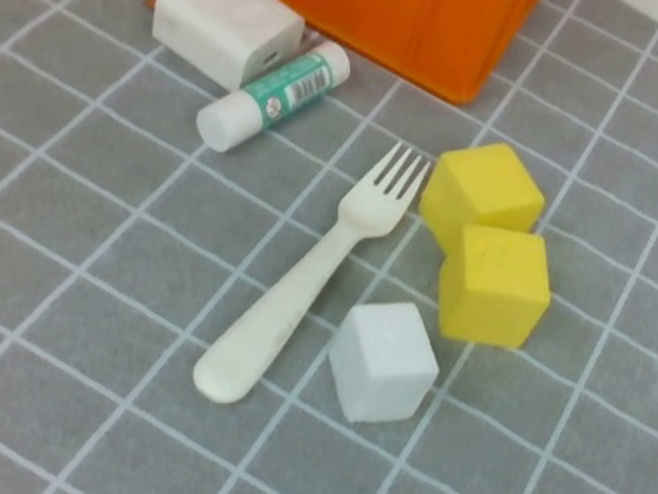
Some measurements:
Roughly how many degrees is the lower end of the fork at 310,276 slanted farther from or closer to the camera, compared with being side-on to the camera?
Closer by 41°
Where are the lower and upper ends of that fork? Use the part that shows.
205,396 and 417,153
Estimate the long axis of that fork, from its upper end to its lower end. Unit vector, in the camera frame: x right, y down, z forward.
x=-0.49, y=0.55, z=-0.67
